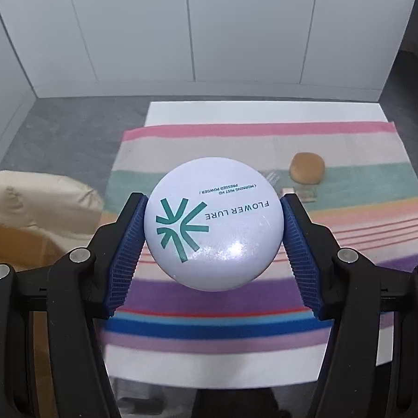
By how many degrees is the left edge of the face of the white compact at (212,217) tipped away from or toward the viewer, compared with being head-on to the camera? Away by 1 degree
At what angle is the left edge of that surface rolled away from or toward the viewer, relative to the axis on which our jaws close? Away by 2 degrees
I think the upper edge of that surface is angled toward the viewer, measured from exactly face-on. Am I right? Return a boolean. False
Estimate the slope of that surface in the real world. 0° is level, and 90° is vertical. 7 degrees
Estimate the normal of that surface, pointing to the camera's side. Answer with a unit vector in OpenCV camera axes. (-0.04, -0.31, -0.95)
